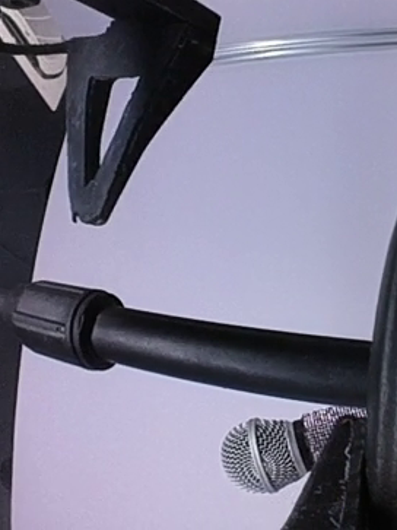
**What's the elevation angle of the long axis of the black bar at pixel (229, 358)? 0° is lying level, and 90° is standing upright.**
76°

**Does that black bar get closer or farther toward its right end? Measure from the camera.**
closer

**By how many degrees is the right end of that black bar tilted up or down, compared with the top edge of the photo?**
down by 10°

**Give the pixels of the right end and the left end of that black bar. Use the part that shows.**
(368, 378) and (92, 328)

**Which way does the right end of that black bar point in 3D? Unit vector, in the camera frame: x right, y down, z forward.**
(0.83, 0.09, -0.54)

